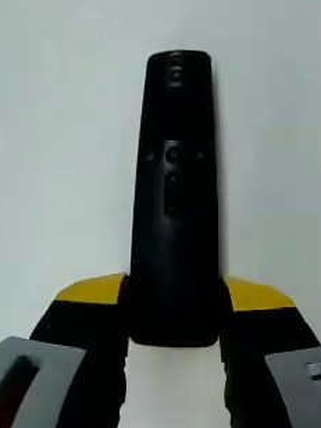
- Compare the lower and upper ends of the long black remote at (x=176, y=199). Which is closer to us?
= lower
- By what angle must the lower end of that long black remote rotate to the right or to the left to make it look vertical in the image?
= turn it 2 degrees right
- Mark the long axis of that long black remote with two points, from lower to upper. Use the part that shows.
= (x=170, y=346) and (x=182, y=51)
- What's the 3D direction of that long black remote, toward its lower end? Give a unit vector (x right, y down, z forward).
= x=-0.06, y=0.98, z=-0.17
